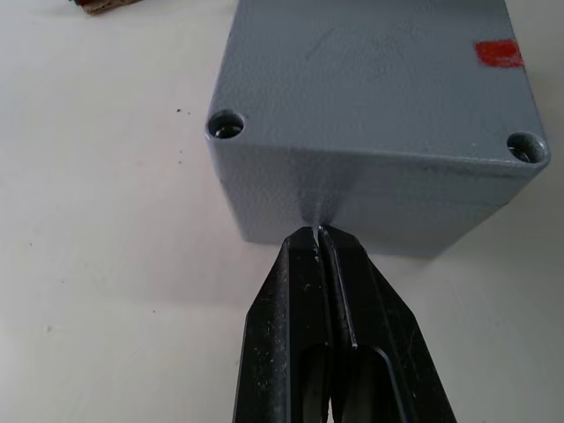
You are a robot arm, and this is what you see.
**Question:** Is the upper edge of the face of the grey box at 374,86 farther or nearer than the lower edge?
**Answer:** farther

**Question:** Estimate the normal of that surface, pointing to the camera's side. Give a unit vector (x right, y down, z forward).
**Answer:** (-0.01, -0.45, -0.89)

